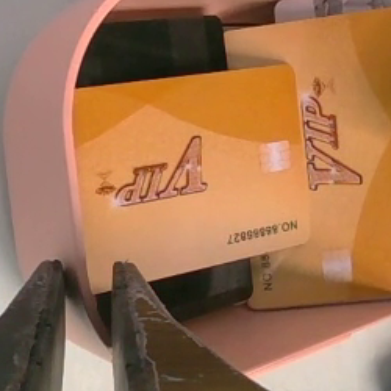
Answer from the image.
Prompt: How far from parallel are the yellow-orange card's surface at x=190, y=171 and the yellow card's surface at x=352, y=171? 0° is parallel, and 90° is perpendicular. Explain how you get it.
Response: Normal (right, down, forward): x=0.51, y=0.06, z=-0.86
Other normal: x=-0.06, y=0.11, z=-0.99
Result: 34 degrees

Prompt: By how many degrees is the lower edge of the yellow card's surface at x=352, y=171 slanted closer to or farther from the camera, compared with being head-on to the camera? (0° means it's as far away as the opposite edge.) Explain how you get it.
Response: Normal (right, down, forward): x=-0.06, y=0.11, z=-0.99
Result: farther by 5 degrees

